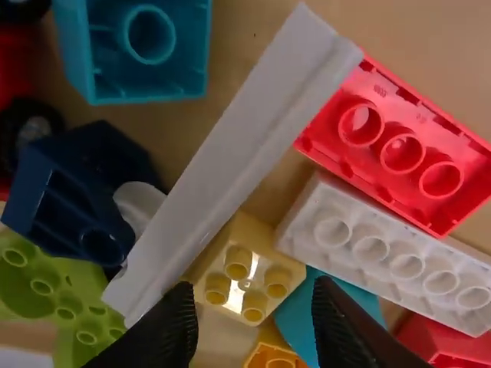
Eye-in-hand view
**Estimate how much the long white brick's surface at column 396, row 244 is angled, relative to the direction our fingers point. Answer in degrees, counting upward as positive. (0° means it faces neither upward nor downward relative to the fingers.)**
-3

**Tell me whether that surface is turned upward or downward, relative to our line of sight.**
down

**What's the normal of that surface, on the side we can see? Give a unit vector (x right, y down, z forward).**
x=-0.09, y=0.48, z=-0.87

